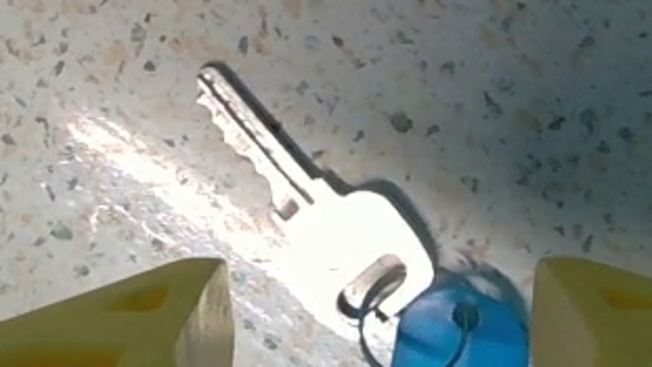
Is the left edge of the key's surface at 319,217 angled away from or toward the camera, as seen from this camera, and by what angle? Away by 20 deg.
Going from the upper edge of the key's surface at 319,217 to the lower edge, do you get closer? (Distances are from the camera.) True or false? False.
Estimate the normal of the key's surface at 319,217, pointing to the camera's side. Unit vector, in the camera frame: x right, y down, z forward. (-0.32, 0.23, -0.92)
